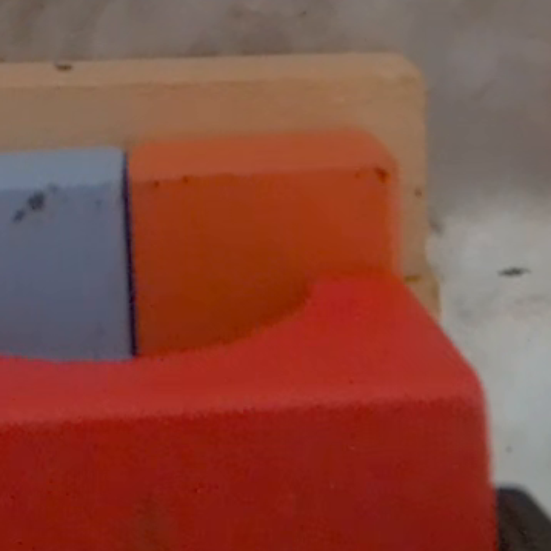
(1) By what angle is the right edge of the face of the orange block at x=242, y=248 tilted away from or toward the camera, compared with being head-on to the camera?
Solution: 5° away.
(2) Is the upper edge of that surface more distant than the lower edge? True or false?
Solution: False.
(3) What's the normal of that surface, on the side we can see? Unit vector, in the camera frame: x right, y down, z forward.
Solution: [0.11, 0.32, -0.94]
